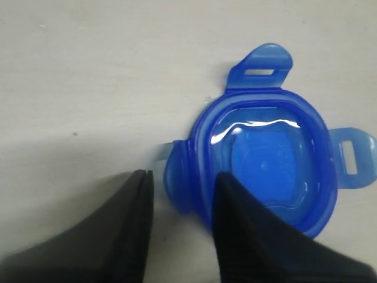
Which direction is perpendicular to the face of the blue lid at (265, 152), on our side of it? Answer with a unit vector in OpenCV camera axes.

(0.33, -0.10, -0.94)

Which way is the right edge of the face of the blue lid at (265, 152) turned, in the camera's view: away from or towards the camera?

away from the camera

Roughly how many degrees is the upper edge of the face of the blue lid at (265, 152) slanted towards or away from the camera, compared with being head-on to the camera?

5 degrees away from the camera

